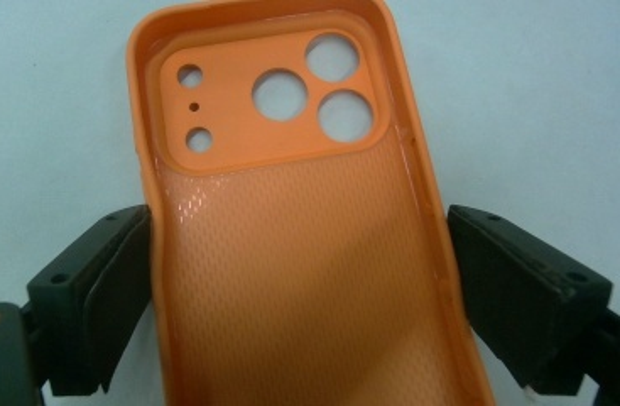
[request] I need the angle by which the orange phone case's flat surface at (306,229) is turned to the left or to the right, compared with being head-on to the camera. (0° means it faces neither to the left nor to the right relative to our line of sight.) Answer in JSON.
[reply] {"direction": "right", "degrees": 7}
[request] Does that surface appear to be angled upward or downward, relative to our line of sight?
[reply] up
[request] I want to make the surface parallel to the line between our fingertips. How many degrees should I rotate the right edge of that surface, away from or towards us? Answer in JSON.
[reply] {"turn": "none", "degrees": 0}
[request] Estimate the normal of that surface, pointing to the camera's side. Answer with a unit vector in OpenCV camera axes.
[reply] (0.12, -0.21, -0.97)
